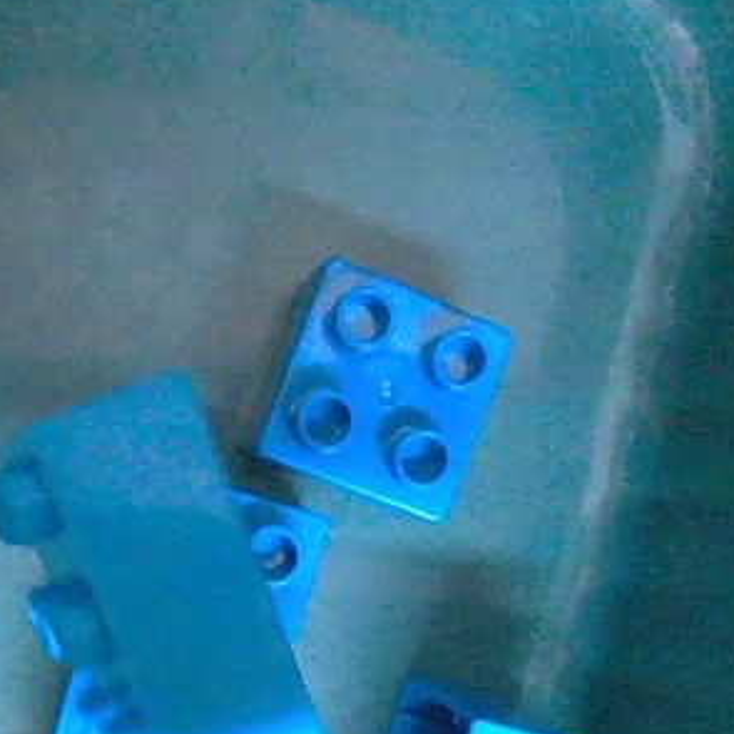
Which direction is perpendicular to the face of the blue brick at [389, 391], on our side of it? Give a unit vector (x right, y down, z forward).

(0.31, -0.14, -0.94)

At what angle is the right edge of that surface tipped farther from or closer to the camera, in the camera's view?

Farther by 19 degrees

